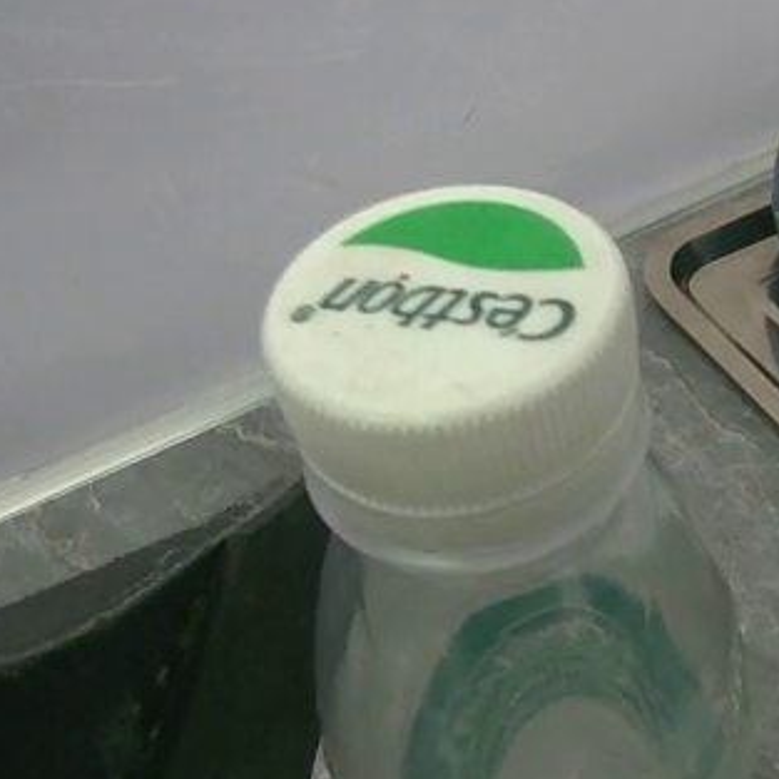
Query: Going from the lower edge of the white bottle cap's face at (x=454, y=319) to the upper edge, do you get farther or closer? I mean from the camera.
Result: Farther
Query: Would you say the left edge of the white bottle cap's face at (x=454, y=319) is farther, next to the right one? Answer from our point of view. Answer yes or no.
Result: Yes
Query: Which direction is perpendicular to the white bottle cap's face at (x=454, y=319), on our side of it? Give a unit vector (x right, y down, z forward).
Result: [-0.22, -0.64, -0.74]
